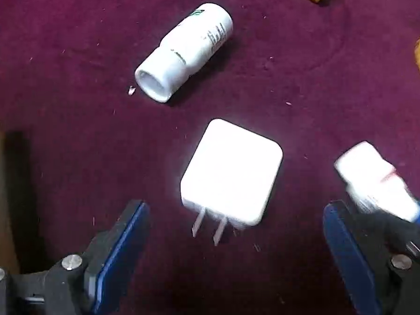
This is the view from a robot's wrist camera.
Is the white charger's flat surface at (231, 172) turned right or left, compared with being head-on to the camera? right
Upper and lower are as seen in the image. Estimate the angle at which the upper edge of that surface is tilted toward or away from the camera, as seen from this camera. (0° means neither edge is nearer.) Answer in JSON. {"direction": "away", "degrees": 19}
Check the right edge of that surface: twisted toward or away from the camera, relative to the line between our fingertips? away
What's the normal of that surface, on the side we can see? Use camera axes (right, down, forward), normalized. x=0.07, y=-0.37, z=-0.93
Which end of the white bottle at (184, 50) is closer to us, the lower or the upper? lower
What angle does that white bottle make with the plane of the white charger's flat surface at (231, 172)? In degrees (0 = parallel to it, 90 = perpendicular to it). 6°
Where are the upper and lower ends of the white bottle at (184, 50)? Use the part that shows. (224, 10) and (145, 93)
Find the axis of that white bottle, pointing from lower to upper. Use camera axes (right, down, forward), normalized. x=0.56, y=-0.79, z=0.25
